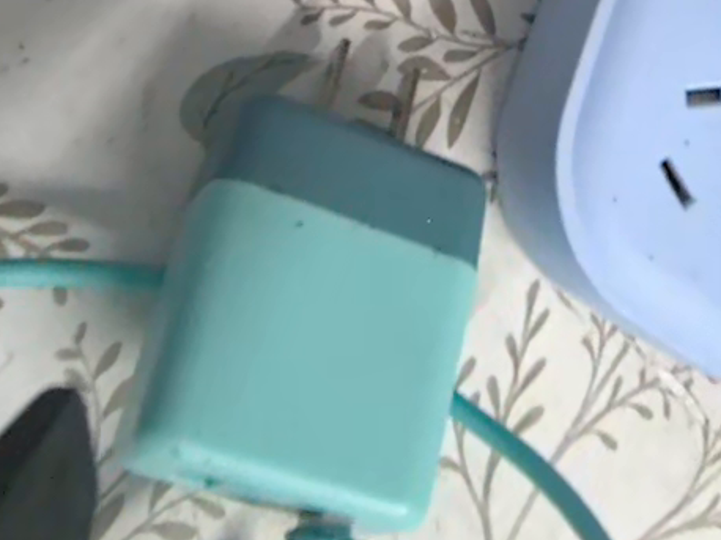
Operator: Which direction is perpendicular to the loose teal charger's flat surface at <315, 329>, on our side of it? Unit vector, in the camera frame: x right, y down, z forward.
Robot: (0.30, -0.07, -0.95)
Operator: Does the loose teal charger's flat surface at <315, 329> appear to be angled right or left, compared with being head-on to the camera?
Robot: Right
